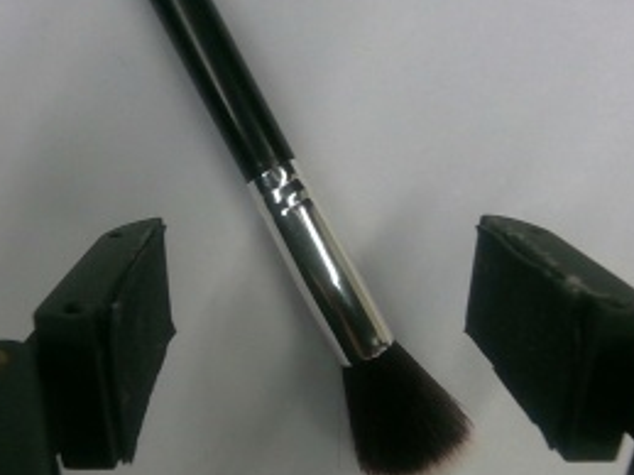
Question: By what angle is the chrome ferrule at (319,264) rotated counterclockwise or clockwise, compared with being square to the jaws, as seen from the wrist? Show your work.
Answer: Ends: upper (268,171); lower (371,358)
Axis, lower to upper (right, down, forward): [-0.48, -0.87, -0.05]
Fingers: [-0.07, -0.25, 0.97]
Result: 30° CCW

